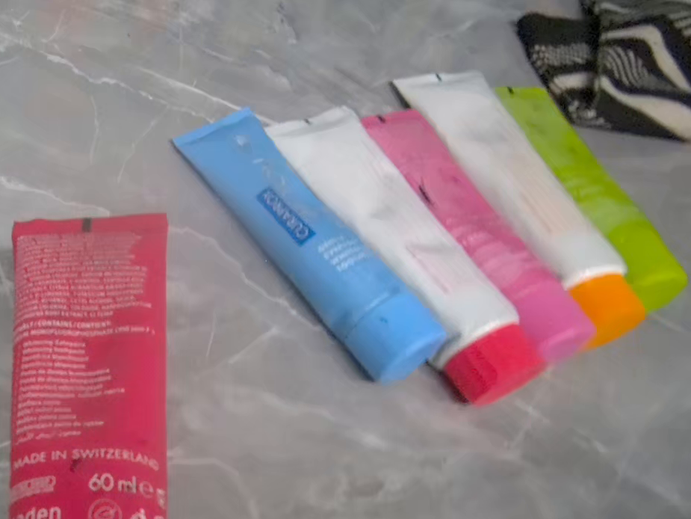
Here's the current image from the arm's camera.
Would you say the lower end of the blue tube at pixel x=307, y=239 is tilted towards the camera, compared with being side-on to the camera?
yes

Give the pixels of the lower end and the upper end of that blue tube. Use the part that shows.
x=420, y=366 and x=193, y=112

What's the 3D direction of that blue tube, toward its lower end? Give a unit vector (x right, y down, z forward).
[0.63, 0.67, -0.39]

